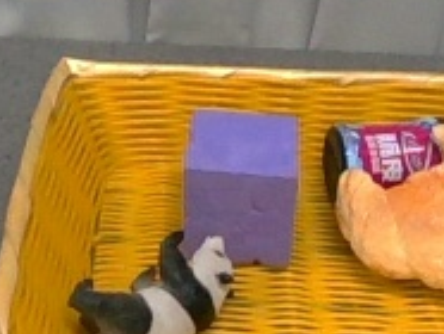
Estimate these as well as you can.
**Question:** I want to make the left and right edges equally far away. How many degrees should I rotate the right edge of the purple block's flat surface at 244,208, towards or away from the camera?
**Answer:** Turn it towards the camera by 1 deg

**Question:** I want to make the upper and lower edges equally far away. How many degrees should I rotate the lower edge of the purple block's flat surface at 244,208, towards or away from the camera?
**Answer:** Turn it towards the camera by 37 deg

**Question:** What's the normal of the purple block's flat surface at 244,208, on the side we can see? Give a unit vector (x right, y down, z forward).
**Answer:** (0.00, 0.57, -0.82)

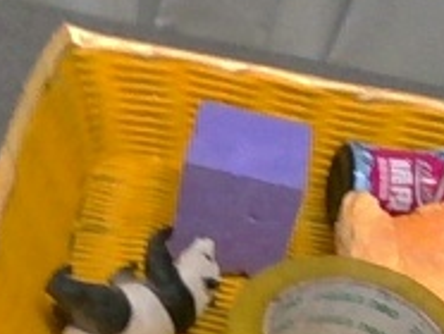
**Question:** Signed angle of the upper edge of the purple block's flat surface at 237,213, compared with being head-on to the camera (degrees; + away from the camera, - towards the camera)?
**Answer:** -37

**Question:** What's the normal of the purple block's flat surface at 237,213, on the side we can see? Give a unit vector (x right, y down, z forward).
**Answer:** (-0.05, 0.56, -0.83)

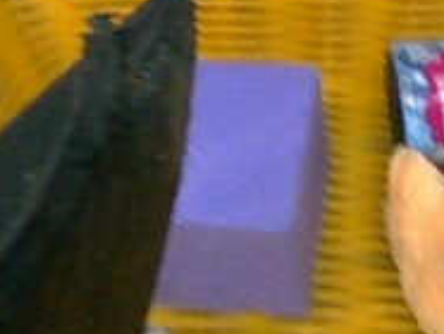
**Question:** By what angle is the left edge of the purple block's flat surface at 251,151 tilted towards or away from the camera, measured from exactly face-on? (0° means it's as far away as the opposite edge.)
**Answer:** Away by 6 deg

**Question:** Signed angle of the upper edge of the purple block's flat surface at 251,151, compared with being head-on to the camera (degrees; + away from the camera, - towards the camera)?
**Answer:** 31

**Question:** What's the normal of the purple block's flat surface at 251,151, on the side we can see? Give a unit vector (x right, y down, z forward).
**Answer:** (-0.12, -0.51, -0.85)

